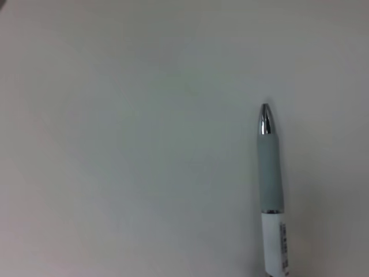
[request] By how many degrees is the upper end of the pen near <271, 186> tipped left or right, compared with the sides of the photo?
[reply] Left by 4 degrees
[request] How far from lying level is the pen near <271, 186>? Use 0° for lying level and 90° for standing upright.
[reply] 6 degrees
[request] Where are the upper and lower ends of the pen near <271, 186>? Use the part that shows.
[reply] <266, 103> and <277, 276>
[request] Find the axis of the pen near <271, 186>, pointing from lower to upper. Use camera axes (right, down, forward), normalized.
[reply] [-0.03, -0.99, 0.15]
